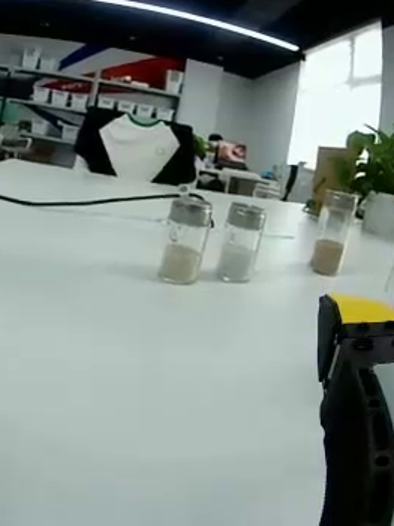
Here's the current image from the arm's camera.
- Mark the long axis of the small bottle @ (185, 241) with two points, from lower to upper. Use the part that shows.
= (176, 283) and (194, 197)
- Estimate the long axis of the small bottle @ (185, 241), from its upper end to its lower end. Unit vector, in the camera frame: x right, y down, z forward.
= (-0.20, 0.93, 0.30)
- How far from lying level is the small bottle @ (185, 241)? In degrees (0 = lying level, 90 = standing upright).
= 87 degrees
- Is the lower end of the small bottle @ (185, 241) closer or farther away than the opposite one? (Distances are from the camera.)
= Farther away
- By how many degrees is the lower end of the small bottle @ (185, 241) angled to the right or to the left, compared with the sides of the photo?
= To the left by 12 degrees
